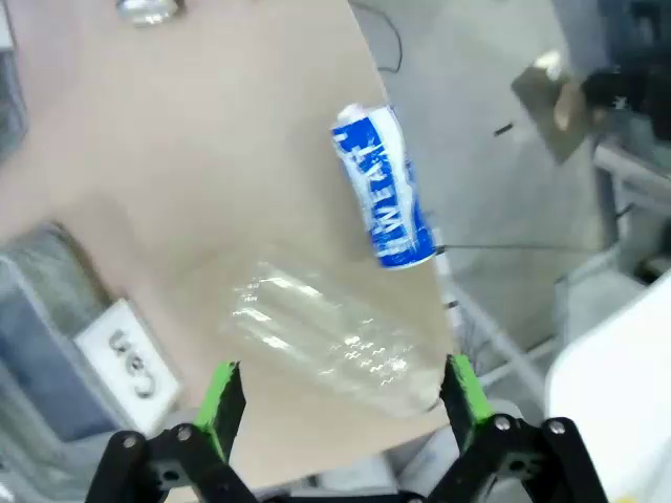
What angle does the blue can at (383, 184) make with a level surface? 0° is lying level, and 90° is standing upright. 3°
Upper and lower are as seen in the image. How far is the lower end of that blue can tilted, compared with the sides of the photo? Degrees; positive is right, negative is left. 19
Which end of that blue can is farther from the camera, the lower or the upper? Lower
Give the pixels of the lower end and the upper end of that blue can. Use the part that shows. (410, 266) and (354, 104)
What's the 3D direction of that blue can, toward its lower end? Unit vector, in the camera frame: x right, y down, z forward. (0.35, 0.86, 0.37)
